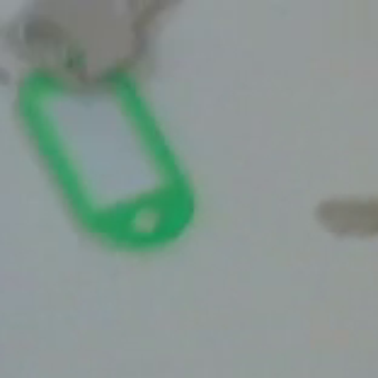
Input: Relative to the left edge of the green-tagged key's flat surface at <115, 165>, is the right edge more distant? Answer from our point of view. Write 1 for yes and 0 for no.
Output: 0
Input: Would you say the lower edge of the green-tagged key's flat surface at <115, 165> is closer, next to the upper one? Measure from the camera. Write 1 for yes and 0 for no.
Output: 1
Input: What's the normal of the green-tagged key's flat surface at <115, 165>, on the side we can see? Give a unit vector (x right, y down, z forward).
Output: (-0.46, -0.46, -0.76)
